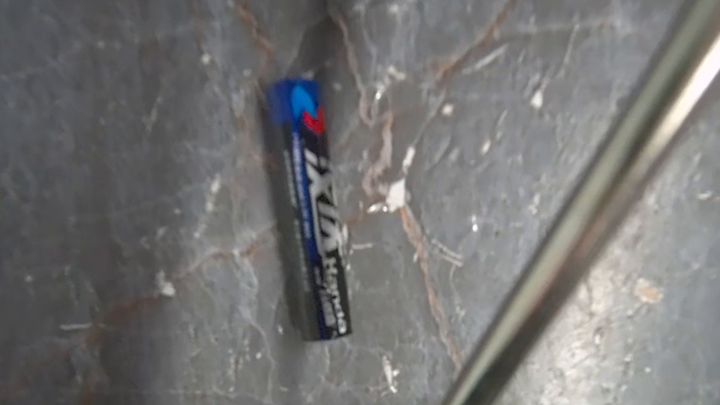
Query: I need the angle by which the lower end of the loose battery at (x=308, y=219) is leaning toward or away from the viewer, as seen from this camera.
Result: Toward by 8 deg
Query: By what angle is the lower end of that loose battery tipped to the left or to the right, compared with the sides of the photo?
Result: Right by 8 deg
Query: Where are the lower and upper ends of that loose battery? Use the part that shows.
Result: (x=324, y=341) and (x=289, y=77)
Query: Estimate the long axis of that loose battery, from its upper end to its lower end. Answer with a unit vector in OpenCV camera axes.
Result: [0.12, 0.98, -0.15]
